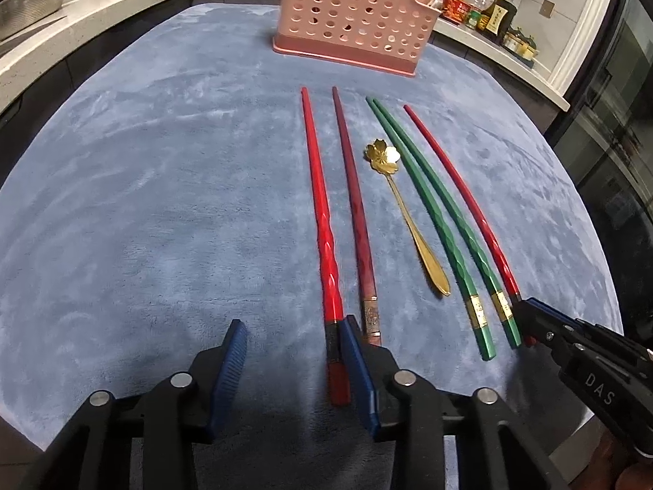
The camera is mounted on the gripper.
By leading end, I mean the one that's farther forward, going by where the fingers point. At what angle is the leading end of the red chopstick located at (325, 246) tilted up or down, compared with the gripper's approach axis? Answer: up by 47 deg
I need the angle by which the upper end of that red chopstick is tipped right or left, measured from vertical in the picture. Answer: left by 6 deg
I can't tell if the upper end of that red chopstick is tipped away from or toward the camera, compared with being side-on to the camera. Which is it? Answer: away
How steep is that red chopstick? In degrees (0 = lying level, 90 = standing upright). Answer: 1 deg
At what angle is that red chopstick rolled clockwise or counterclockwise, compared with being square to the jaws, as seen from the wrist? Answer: counterclockwise by 3 deg
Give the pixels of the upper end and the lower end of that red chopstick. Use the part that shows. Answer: (304, 87) and (339, 405)
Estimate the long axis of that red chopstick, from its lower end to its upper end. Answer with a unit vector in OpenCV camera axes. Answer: (-0.10, -0.87, 0.48)
